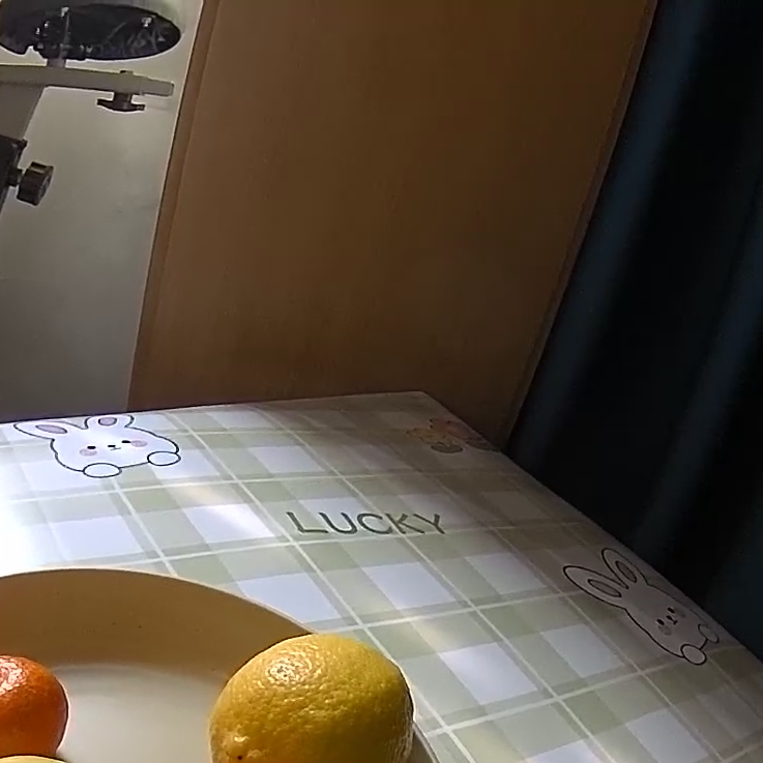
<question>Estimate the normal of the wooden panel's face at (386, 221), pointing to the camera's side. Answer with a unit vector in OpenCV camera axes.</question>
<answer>x=0.14, y=0.35, z=-0.93</answer>
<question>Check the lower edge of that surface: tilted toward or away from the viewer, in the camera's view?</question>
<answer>Away from the viewer</answer>
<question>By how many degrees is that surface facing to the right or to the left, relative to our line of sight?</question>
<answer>To the right by 9 degrees</answer>
